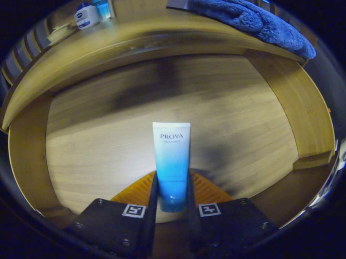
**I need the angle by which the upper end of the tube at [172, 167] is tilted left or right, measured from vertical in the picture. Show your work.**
Ends: upper [172, 122]; lower [172, 212]
Result: 0°

